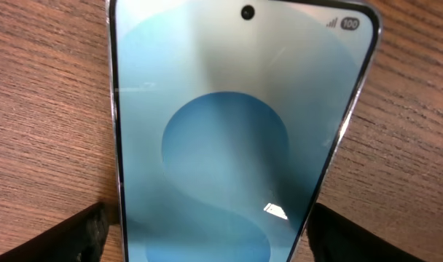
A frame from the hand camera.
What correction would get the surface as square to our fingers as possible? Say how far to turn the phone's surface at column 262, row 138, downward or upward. turn it upward by 1°
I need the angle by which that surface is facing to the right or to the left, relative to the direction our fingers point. to the right by 1°
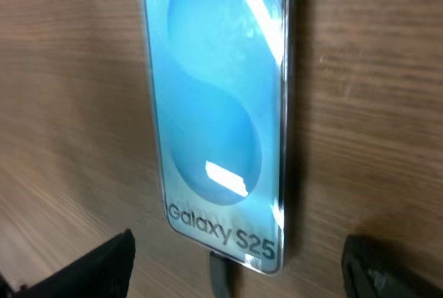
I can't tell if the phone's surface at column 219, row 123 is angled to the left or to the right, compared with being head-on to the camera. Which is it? to the left
